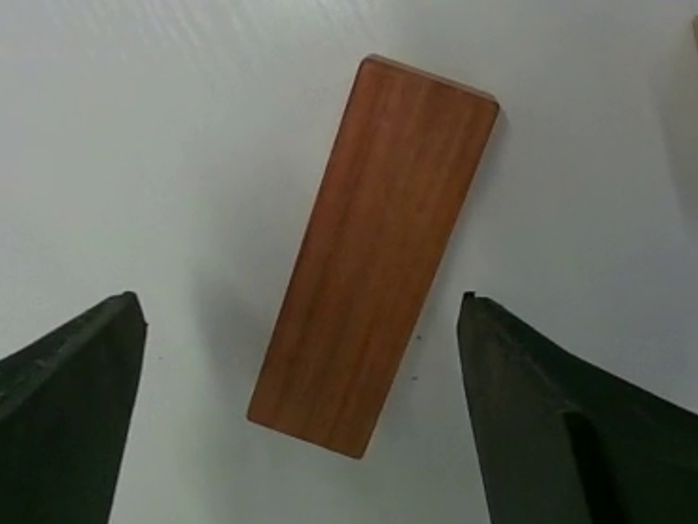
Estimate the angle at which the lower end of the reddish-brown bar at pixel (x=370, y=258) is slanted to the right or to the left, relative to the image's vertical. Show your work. Ends: lower (x=302, y=440); upper (x=437, y=77)
Result: to the left by 20°
